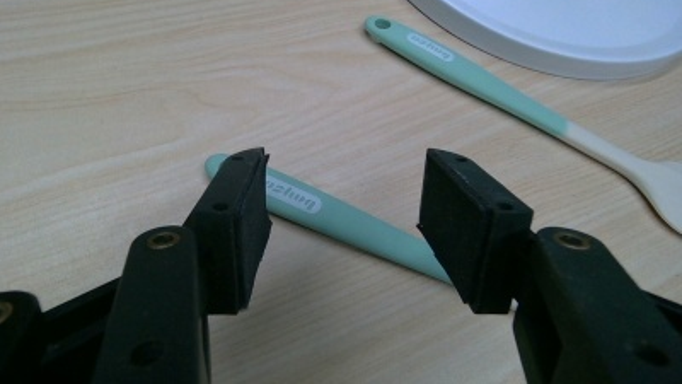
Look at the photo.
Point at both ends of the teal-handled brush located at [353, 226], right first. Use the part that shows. [454, 271] and [258, 185]
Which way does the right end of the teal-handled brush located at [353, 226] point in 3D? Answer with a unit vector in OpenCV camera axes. [0.92, 0.40, 0.02]
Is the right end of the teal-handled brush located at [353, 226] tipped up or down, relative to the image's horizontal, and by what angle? down by 24 degrees
